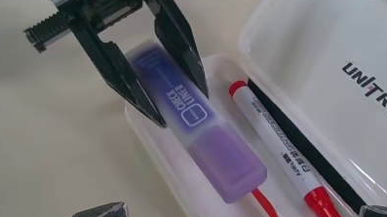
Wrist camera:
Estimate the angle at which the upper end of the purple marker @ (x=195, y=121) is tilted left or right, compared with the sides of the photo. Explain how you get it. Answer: Ends: upper (x=138, y=45); lower (x=248, y=192)
Result: left by 37°
